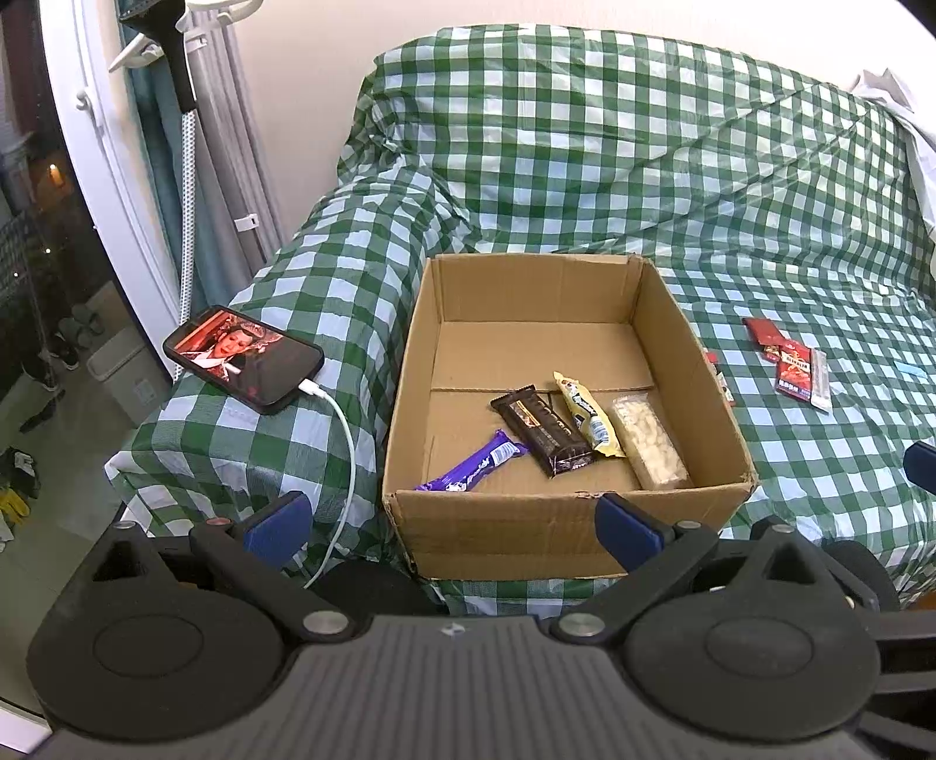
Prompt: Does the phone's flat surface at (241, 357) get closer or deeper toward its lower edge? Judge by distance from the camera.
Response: Closer

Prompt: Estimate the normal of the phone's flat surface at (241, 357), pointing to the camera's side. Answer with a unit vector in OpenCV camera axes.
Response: (0.10, -0.72, -0.69)

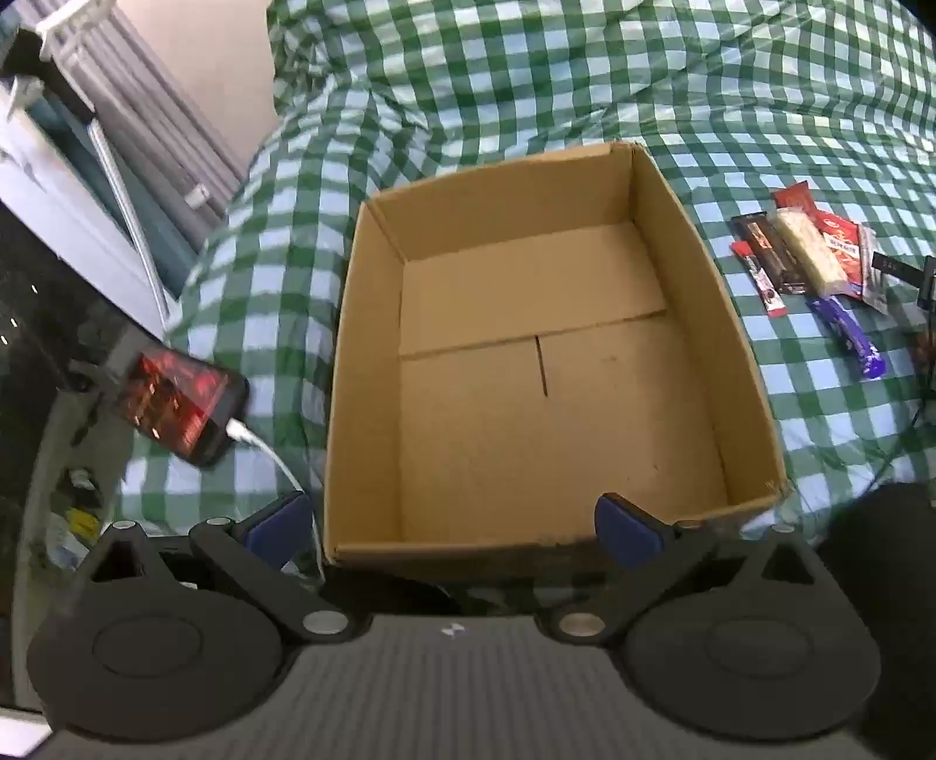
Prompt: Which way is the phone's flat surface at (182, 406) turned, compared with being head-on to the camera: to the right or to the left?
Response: Left

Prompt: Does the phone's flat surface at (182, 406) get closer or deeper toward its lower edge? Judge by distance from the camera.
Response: Closer

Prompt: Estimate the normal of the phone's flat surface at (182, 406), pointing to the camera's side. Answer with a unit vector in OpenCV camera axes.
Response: (-0.12, -0.47, -0.87)

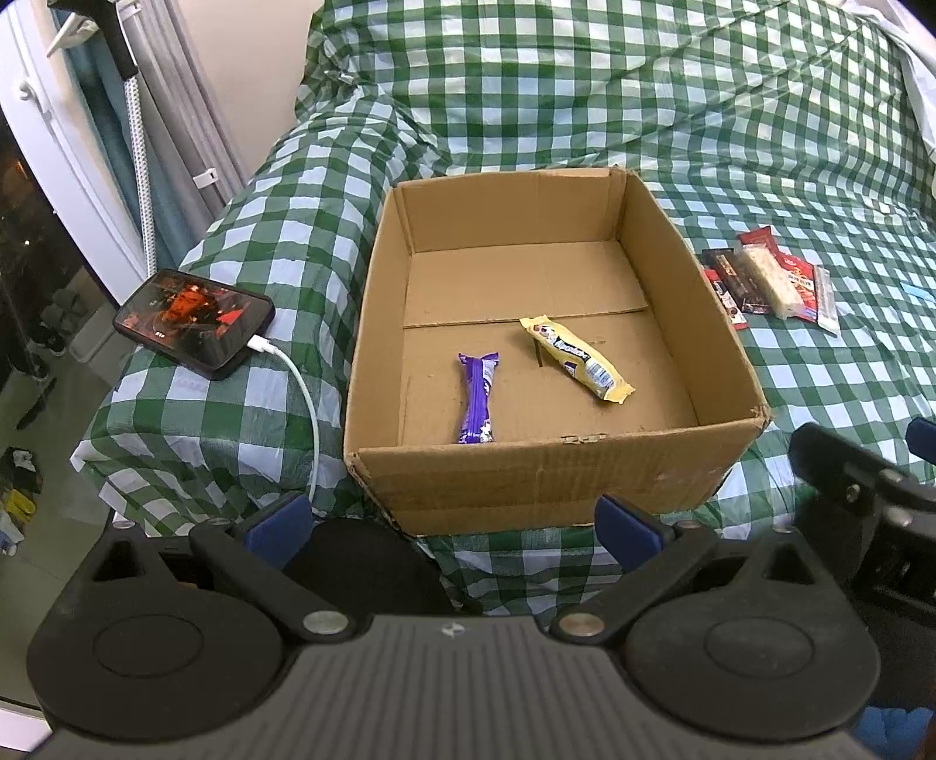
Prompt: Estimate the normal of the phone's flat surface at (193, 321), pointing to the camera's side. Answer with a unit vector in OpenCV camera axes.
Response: (0.05, -0.59, -0.80)

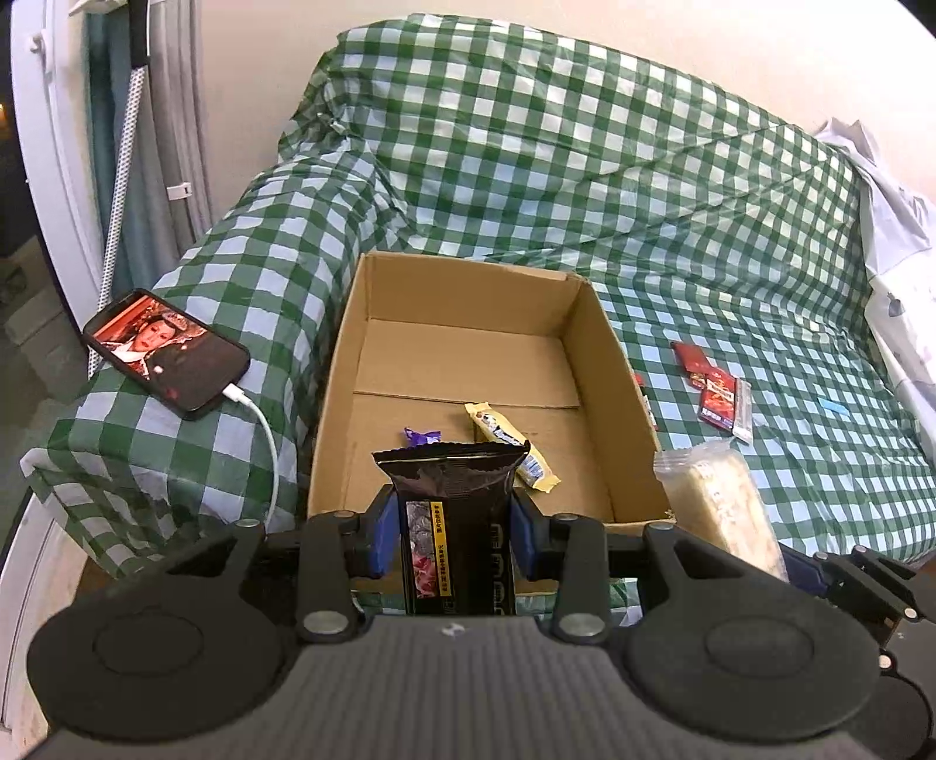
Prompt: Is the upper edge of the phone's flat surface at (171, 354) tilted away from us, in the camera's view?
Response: Yes

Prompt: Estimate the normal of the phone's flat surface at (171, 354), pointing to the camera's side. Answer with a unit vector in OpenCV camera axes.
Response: (0.30, -0.67, -0.68)

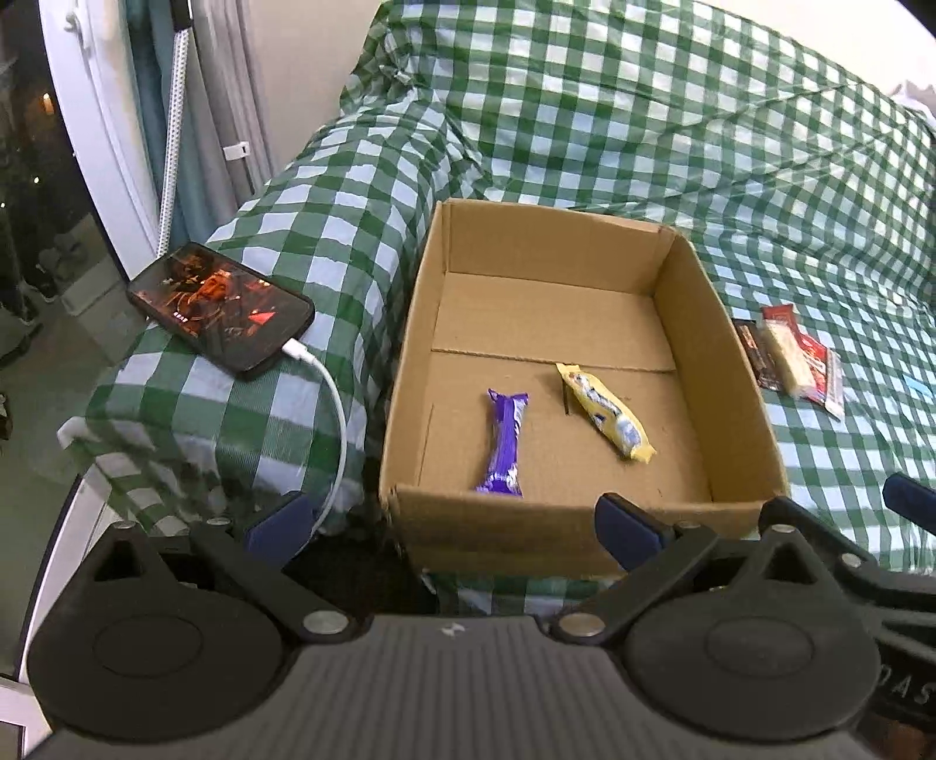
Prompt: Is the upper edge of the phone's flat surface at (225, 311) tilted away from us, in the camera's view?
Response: Yes

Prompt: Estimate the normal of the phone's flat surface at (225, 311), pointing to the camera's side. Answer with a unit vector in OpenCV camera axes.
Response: (0.19, -0.60, -0.78)

